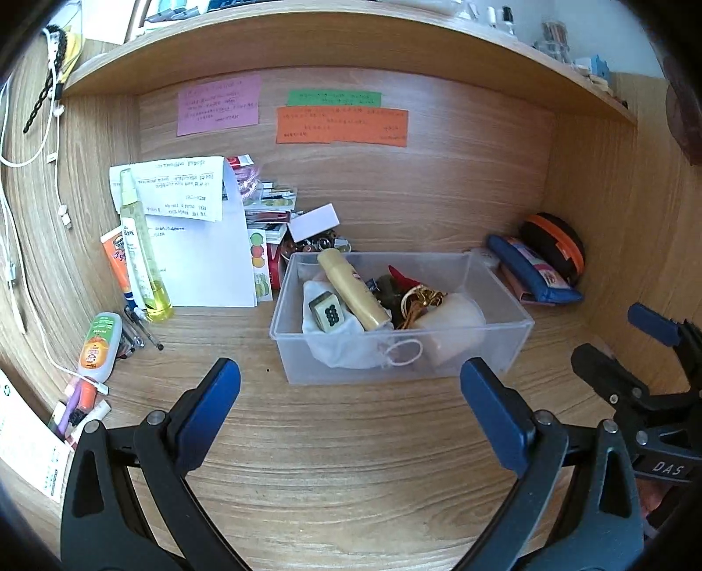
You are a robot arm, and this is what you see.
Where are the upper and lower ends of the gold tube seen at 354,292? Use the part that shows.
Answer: 324,249 and 384,335
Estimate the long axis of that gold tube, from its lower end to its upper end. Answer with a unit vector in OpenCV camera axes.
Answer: (-0.56, -0.79, 0.24)
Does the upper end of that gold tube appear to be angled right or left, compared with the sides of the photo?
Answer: Left.
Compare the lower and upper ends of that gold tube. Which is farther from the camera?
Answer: Upper.
